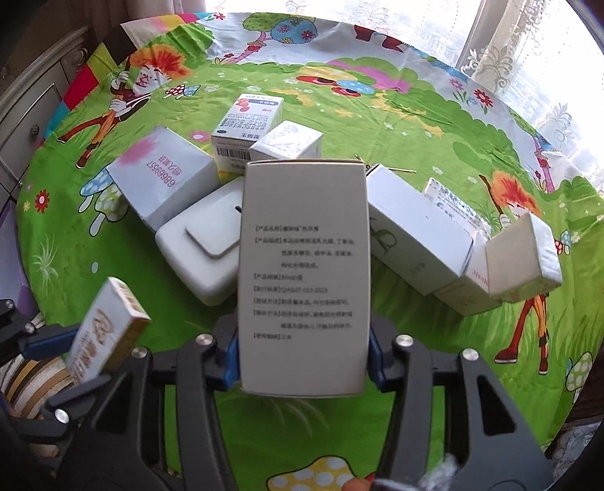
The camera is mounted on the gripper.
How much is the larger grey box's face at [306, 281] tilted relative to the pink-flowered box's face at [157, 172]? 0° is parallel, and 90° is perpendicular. 16 deg
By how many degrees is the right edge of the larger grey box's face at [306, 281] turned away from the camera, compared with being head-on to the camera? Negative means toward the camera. 4
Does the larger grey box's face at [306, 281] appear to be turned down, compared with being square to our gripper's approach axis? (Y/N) N
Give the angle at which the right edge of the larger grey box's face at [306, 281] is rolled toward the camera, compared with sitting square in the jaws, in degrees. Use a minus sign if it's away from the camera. -3
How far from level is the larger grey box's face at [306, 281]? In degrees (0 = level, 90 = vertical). 17 deg
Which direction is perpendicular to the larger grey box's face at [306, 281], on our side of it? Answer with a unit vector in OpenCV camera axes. x=0.04, y=-0.14, z=-0.99
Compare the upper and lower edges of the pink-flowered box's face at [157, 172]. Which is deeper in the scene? Upper
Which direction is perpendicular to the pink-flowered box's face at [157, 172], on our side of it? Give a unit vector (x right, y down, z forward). x=0.09, y=-0.40, z=-0.91
